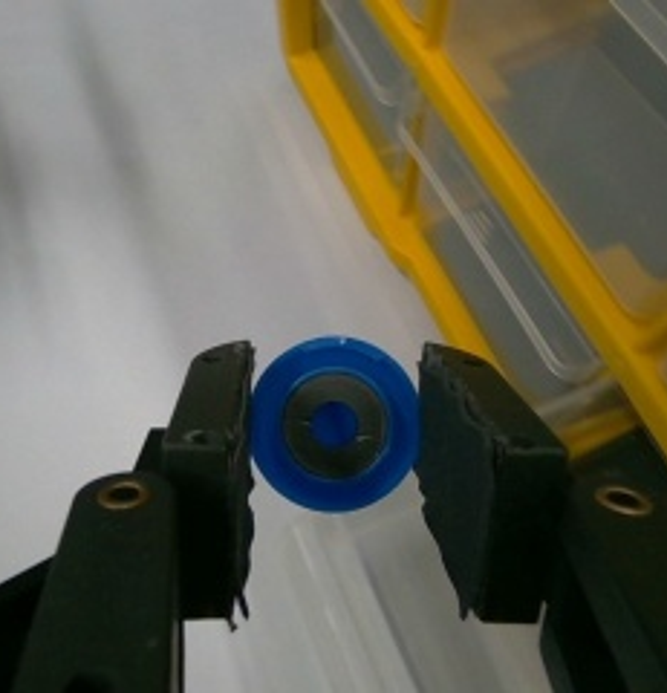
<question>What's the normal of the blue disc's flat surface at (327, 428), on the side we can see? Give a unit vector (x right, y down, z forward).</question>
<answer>[0.07, -0.12, -0.99]</answer>
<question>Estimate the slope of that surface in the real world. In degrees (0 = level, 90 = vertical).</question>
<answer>18°.</answer>
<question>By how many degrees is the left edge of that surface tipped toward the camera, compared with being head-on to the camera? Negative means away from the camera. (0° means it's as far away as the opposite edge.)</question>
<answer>3</answer>
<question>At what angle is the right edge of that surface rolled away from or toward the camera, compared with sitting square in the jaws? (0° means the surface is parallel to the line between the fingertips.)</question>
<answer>2° toward the camera.</answer>
